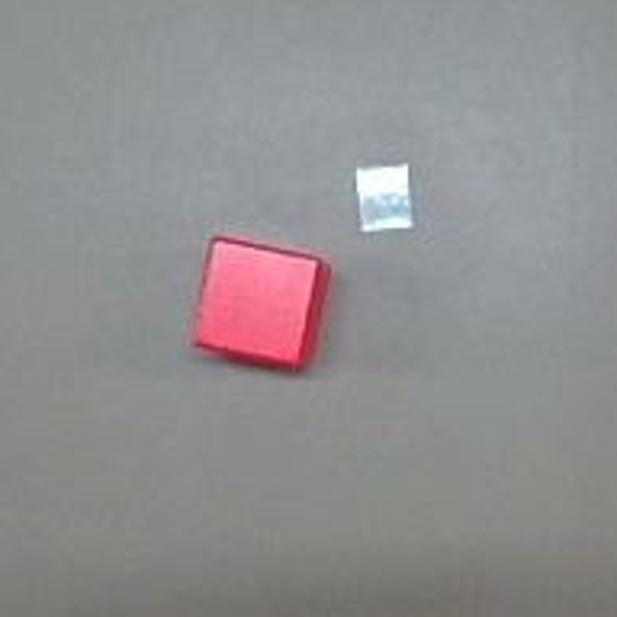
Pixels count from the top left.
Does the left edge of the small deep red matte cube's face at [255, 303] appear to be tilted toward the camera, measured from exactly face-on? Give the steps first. Normal (right, down, forward): (-0.11, -0.06, -0.99)
Result: No.
